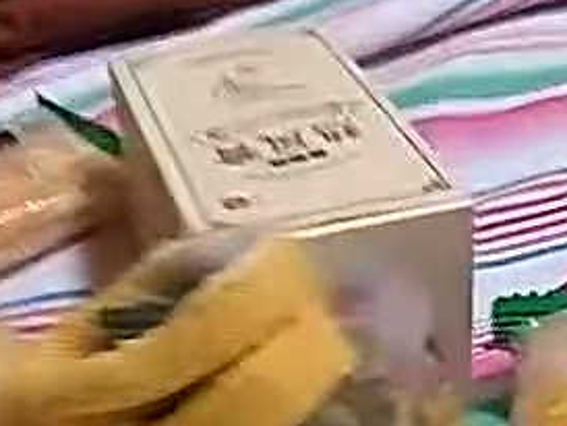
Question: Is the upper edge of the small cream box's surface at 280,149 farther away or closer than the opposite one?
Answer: Farther away.

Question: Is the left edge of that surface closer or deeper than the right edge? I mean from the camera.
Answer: Deeper.

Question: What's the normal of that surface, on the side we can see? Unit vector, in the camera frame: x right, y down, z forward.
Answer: [-0.10, -0.86, -0.51]

